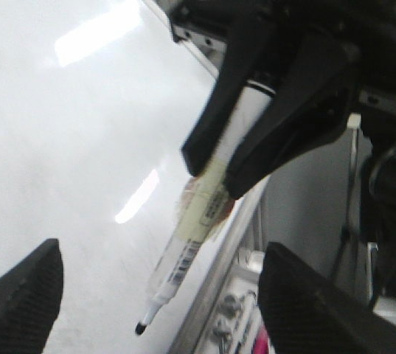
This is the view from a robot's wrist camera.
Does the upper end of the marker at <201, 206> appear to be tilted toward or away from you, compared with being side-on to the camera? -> Toward me
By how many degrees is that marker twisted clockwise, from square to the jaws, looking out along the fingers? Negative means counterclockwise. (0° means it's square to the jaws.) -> 21
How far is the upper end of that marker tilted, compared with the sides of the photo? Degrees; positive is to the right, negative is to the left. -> 24
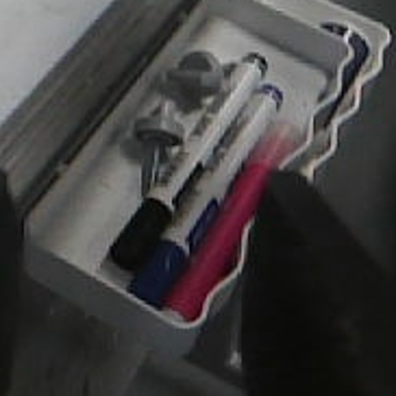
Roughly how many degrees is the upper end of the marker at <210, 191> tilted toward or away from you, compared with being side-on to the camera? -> 39 deg away from me
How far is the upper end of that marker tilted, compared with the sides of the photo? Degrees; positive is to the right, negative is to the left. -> 32
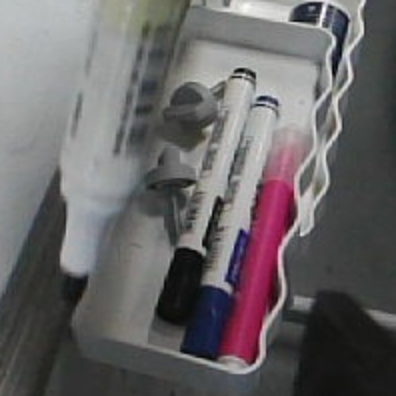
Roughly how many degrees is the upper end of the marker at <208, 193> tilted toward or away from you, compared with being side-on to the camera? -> 34 deg away from me
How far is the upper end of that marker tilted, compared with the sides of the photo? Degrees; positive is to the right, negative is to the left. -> 17
